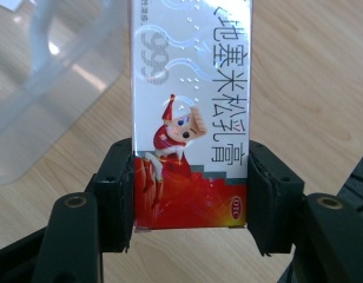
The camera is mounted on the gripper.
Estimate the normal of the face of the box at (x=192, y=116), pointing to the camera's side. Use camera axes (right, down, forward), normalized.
[0.09, 0.05, -0.99]

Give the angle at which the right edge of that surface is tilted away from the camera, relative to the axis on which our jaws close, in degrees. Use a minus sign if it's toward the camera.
1

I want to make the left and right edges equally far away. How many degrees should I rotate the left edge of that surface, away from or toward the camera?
Turn it 8 deg away from the camera.

